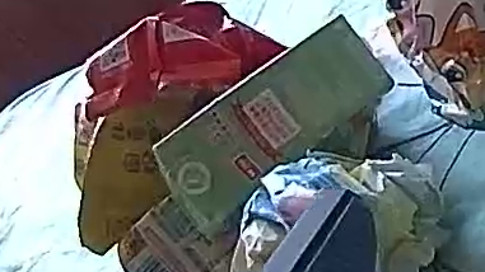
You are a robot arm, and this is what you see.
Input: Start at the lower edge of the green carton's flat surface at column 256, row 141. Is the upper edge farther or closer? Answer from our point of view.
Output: farther
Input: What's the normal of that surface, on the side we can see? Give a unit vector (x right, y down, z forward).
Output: (0.03, -0.26, -0.96)
